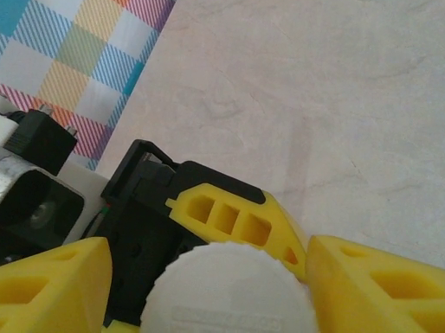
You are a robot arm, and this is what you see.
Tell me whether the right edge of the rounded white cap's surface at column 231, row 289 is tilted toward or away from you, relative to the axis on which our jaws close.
Toward me.
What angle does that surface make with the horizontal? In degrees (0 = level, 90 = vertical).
29 deg.
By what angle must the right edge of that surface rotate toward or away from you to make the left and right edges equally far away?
Turn it away from me by 8 deg.
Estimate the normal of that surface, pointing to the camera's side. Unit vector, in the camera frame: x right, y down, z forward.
x=-0.16, y=-0.36, z=-0.92
